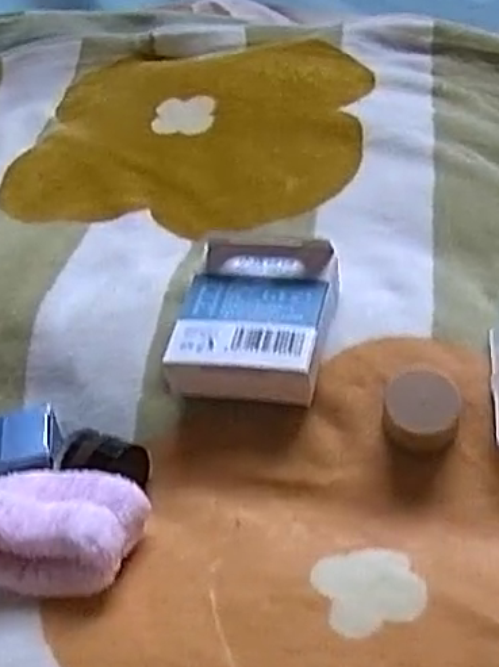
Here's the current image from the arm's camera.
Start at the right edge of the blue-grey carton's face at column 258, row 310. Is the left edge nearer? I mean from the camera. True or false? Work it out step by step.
Normal (right, down, forward): [-0.13, -0.68, -0.72]
Result: false
